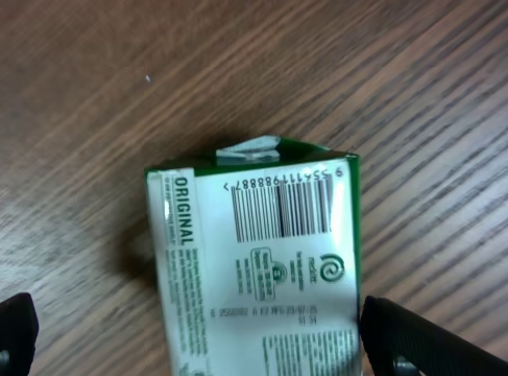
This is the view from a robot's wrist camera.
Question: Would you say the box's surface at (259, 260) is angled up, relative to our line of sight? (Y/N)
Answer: N

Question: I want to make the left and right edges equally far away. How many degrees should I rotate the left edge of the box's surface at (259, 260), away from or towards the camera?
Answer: Turn it 6° away from the camera.

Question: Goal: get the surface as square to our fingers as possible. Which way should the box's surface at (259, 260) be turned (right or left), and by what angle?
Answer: Turn it 3° right.

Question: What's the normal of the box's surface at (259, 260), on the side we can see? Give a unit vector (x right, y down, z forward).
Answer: x=0.08, y=0.15, z=-0.99

